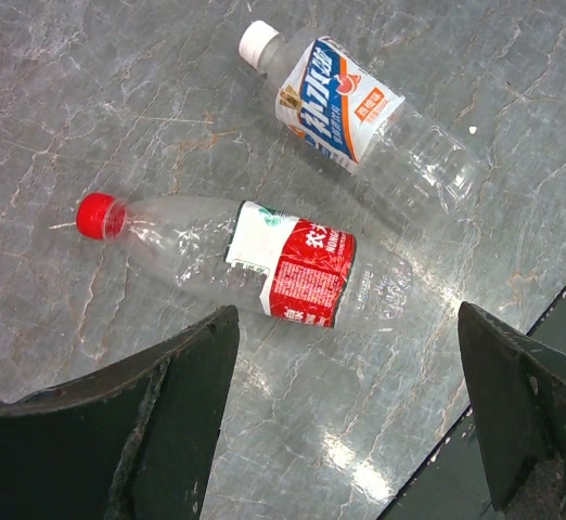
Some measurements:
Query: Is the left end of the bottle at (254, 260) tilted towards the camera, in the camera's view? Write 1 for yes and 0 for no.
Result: 0
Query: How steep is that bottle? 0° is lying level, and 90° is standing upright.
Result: 5 deg
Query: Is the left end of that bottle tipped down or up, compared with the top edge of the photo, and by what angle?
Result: up by 17 deg
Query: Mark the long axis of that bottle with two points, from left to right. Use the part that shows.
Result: (79, 206) and (405, 306)
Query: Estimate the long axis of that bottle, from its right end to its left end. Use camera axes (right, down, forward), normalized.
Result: x=-0.95, y=-0.29, z=0.14
